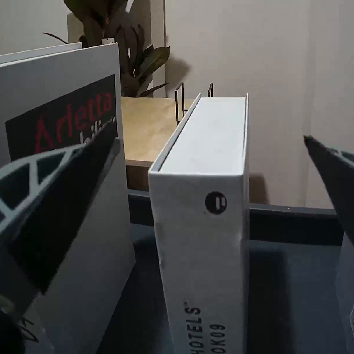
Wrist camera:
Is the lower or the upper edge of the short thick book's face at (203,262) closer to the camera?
Upper.
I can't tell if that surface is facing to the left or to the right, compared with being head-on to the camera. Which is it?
Left.
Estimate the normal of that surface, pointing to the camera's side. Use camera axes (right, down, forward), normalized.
[-0.23, 0.50, -0.84]
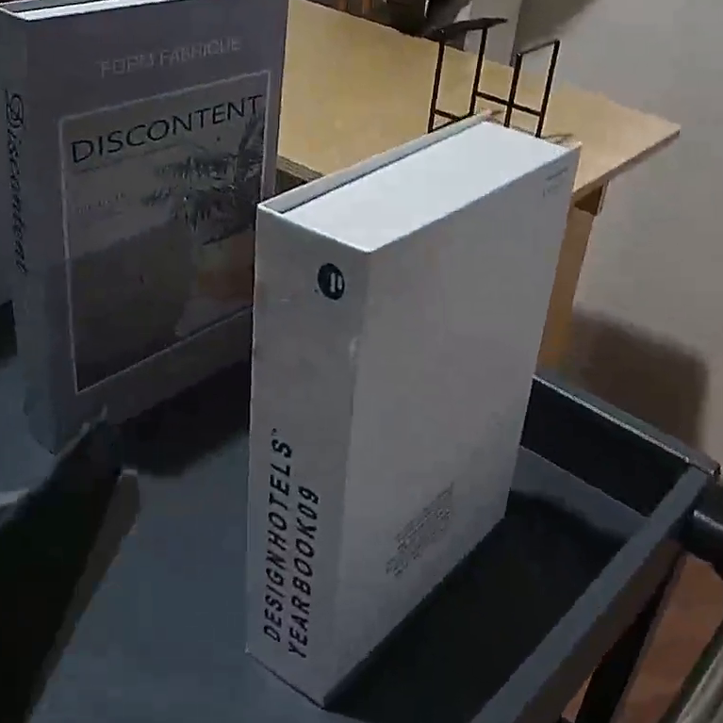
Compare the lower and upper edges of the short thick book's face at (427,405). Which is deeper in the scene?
Lower.
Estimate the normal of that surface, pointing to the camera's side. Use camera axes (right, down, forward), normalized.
[0.77, 0.41, -0.48]
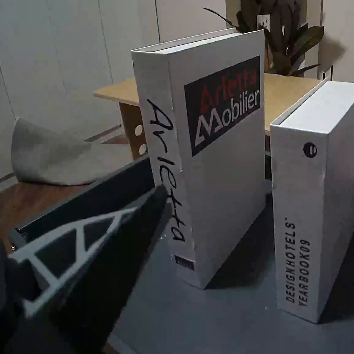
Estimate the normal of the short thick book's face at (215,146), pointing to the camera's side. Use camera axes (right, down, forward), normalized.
[0.76, 0.27, -0.59]
